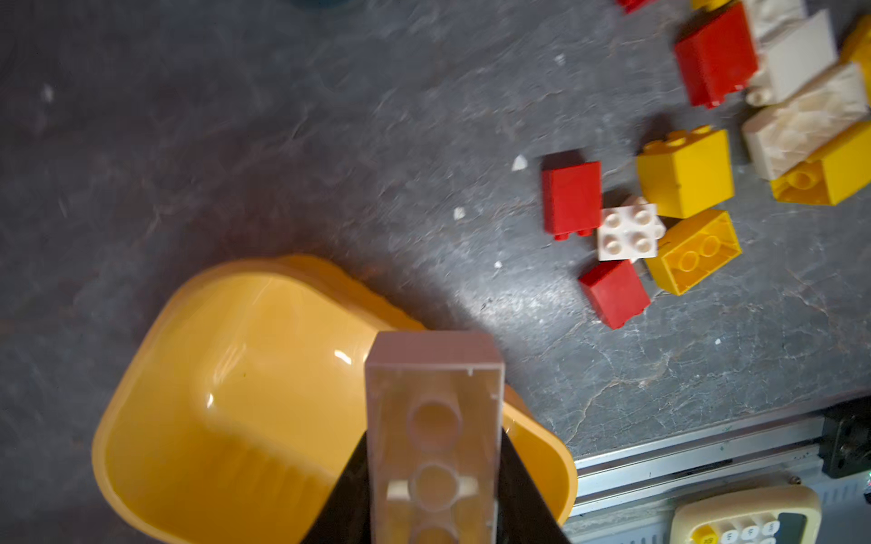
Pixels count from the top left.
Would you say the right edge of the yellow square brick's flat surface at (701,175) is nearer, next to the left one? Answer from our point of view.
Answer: No.
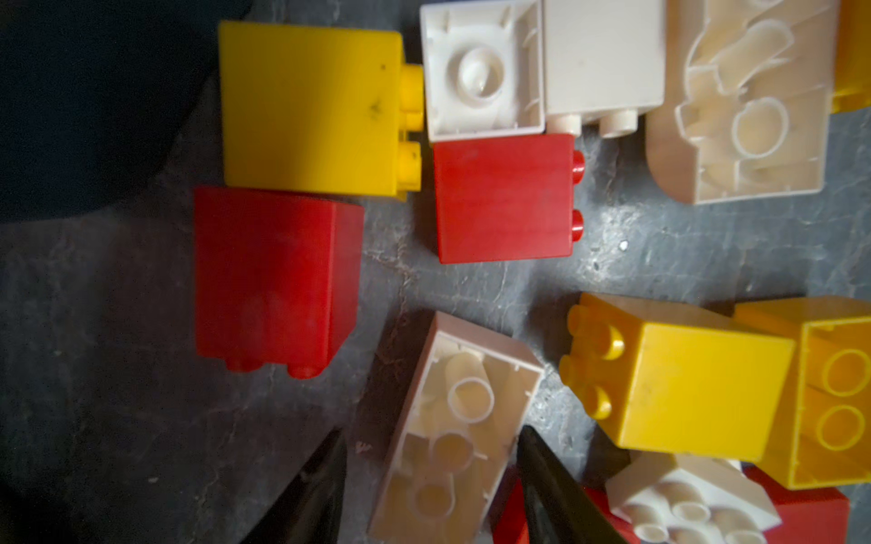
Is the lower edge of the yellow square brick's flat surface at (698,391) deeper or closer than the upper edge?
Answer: Deeper.
